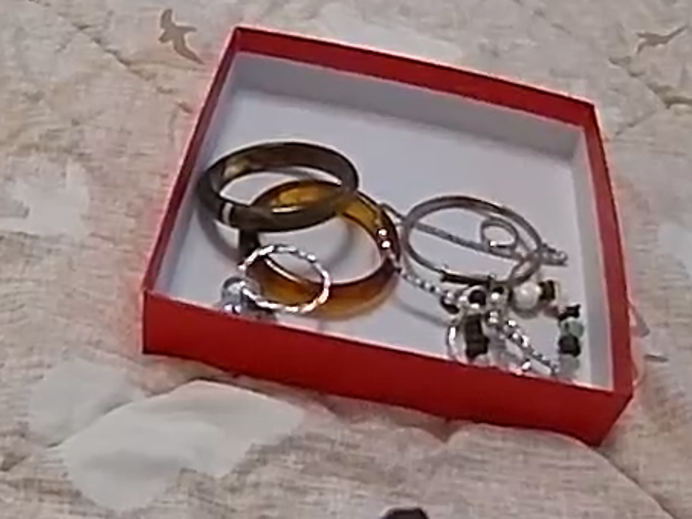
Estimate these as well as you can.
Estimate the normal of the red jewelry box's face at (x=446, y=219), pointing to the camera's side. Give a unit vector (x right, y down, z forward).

[0.19, -0.69, -0.70]

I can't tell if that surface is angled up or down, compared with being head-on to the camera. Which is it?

up

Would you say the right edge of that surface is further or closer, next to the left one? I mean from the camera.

further

